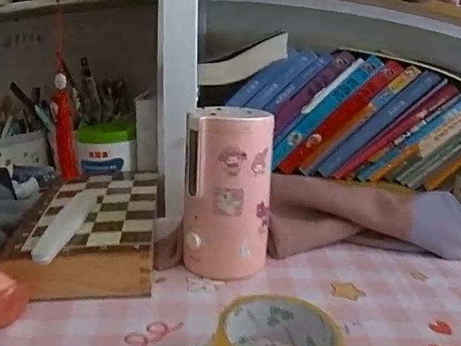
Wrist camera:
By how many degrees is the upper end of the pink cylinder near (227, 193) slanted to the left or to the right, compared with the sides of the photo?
To the right by 2°.
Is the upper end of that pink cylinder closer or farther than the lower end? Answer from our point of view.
Closer.
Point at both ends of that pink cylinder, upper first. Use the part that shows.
(231, 107) and (224, 279)
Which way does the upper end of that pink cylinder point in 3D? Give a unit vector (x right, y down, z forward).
[0.04, -0.97, -0.26]
